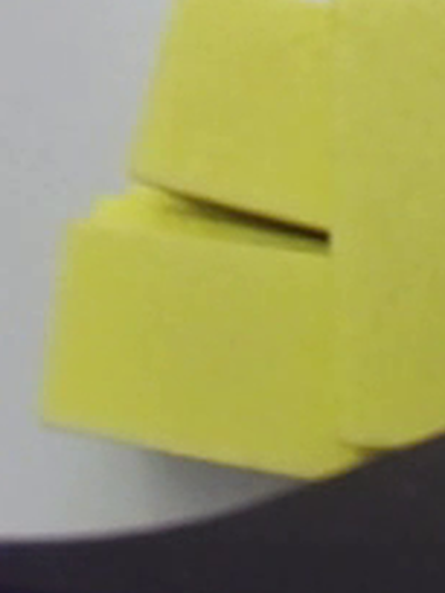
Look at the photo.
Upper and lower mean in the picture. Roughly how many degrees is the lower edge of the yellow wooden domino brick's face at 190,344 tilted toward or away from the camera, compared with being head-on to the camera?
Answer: Toward the camera by 5°.
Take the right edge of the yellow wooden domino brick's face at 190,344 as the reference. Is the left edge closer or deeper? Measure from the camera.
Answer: Deeper.
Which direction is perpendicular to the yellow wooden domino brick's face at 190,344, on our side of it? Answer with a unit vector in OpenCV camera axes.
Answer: x=-0.36, y=-0.12, z=-0.92
